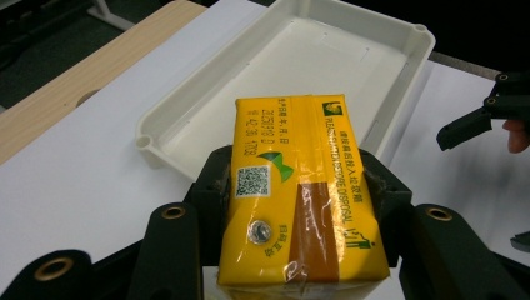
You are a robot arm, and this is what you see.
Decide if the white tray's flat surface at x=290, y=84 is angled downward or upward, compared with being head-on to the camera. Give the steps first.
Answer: Normal (right, down, forward): x=0.00, y=-0.54, z=-0.84
Result: Upward.
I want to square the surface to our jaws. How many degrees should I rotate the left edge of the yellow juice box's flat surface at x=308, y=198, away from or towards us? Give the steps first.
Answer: Normal (right, down, forward): x=0.06, y=-0.61, z=-0.79
Line between the fingertips: x=1.00, y=0.01, z=0.00
Result: Turn it away from us by 3°.
